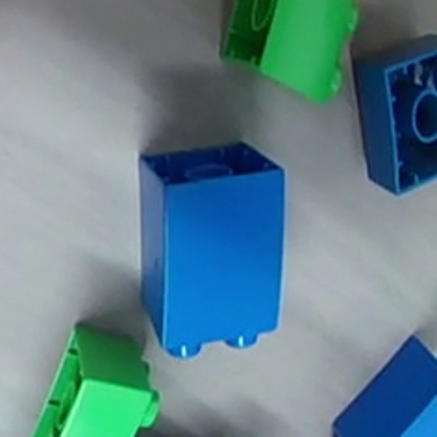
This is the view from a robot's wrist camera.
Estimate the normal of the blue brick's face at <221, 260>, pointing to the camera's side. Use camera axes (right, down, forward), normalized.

x=0.31, y=0.26, z=-0.92

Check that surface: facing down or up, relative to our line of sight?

down

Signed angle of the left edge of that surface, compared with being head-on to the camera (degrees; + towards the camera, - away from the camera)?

19

